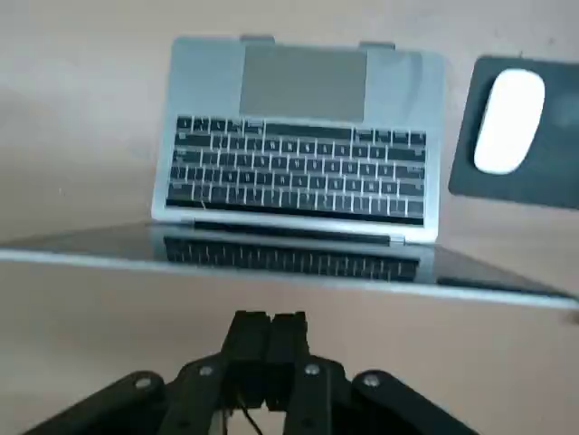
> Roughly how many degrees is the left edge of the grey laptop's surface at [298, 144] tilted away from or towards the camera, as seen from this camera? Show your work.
Normal (right, down, forward): x=-0.05, y=-0.10, z=-0.99
Result: away from the camera by 2°
